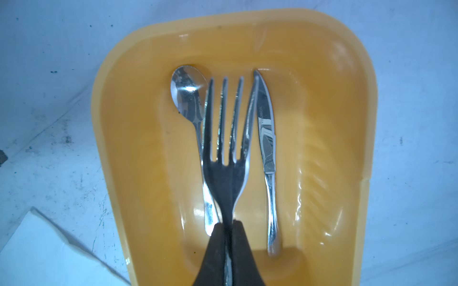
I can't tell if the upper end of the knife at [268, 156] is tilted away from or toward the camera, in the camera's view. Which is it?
Toward
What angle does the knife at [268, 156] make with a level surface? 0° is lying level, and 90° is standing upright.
0 degrees
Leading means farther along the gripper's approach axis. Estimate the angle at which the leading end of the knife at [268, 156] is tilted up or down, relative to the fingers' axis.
75 degrees up
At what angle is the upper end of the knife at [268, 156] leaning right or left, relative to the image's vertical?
5 degrees left
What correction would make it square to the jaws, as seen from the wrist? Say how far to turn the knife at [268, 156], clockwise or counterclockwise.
Turn it 8 degrees clockwise
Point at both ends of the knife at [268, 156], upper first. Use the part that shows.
[260, 68] and [276, 256]
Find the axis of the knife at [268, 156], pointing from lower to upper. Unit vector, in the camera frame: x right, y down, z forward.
[-0.13, -0.96, -0.23]
